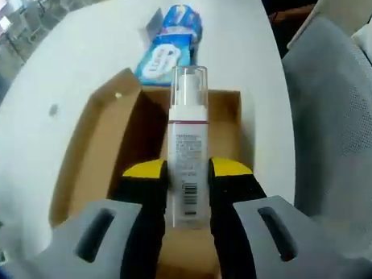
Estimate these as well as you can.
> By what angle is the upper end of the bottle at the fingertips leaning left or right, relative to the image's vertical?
1 degree left
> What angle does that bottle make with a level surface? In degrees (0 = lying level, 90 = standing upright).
17 degrees
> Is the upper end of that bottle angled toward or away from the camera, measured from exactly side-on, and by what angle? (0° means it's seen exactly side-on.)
0 degrees
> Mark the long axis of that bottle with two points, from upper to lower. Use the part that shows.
(x=186, y=66) and (x=189, y=227)
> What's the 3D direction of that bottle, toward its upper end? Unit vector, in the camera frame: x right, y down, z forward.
(-0.02, -1.00, 0.05)
